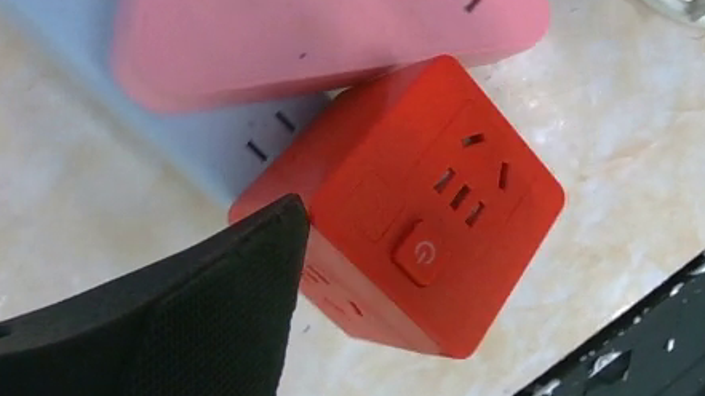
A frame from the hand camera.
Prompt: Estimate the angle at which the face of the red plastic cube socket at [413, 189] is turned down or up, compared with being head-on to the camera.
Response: Up by 4 degrees

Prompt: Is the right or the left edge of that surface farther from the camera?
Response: Right

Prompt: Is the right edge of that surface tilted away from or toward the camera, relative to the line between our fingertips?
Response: Away

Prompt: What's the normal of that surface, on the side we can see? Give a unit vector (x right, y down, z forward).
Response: x=0.42, y=-0.04, z=-0.90

